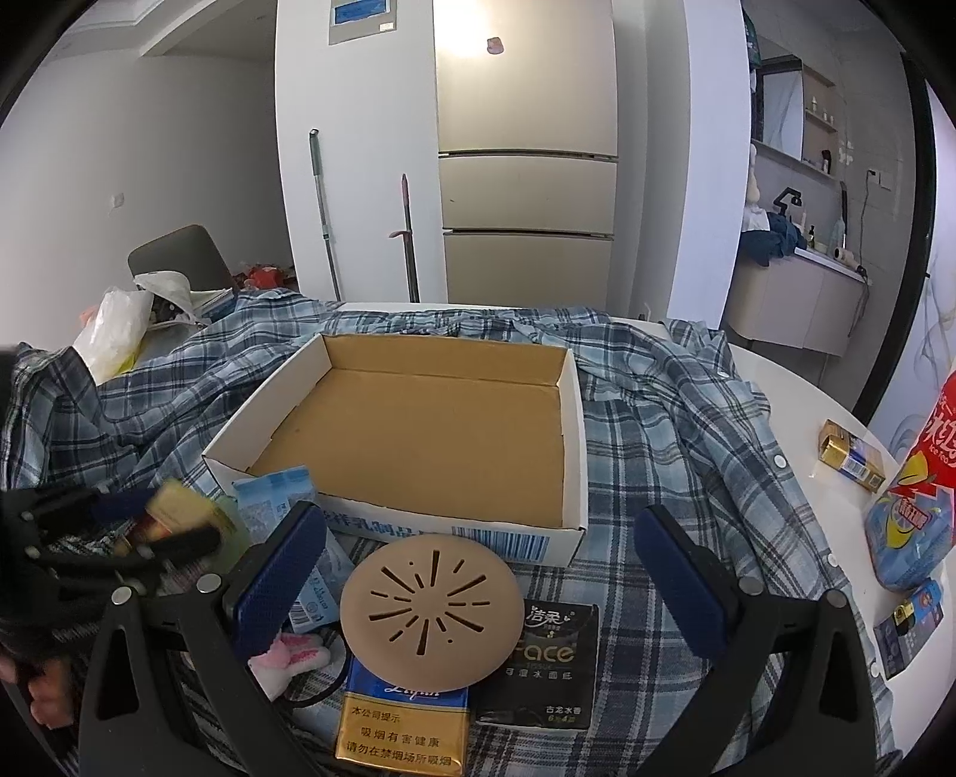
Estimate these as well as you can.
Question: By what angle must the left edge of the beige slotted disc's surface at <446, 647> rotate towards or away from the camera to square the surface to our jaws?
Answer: Turn it 1° towards the camera.

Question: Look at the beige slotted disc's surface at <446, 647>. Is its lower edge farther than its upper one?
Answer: No.

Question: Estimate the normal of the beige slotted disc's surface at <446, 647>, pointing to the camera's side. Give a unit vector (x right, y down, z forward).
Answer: [-0.01, -0.86, -0.51]

